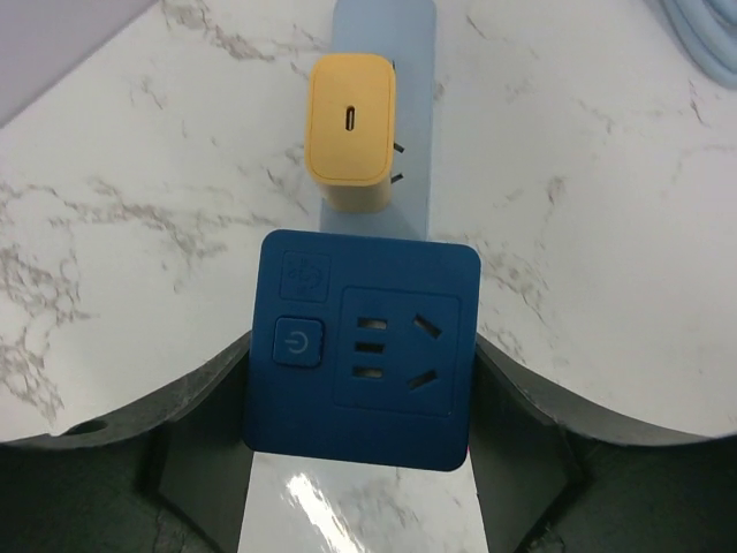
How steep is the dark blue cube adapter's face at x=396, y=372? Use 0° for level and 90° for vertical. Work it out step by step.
Normal (right, down, forward): [-0.05, -0.10, -0.99]
Up: [-0.08, -0.07, -0.99]
Result: 2°
